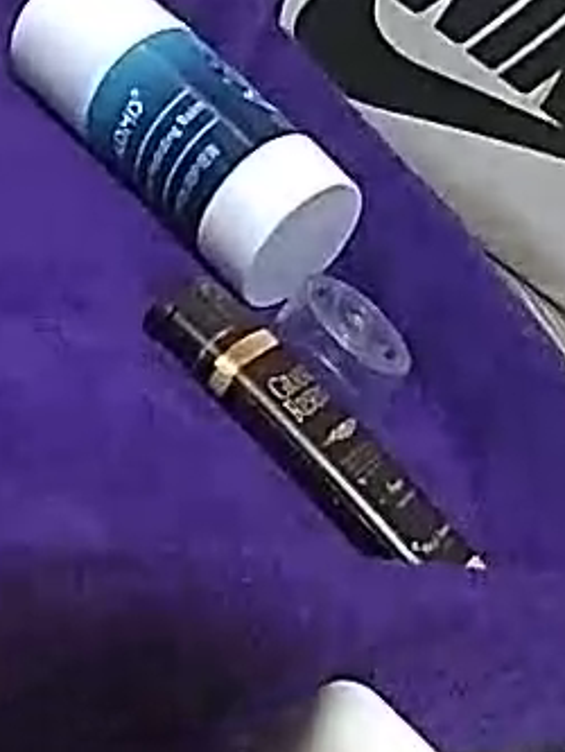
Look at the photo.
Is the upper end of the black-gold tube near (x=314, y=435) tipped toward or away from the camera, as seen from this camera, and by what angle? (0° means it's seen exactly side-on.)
Away from the camera by 4 deg.
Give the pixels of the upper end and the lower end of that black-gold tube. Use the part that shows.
(x=167, y=293) and (x=451, y=586)
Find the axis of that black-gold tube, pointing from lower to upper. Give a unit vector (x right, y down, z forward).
(-0.73, -0.67, 0.11)
